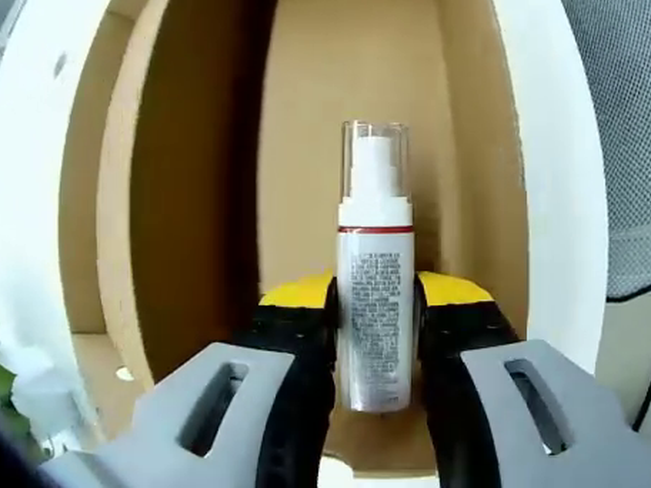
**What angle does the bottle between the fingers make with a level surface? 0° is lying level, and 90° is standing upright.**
5°

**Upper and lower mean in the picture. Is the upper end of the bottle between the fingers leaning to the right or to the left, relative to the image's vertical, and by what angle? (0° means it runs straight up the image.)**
1° to the left

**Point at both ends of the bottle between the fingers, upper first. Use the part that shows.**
column 372, row 121 and column 377, row 411

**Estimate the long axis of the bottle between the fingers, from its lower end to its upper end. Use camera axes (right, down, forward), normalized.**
(0.01, -1.00, -0.01)

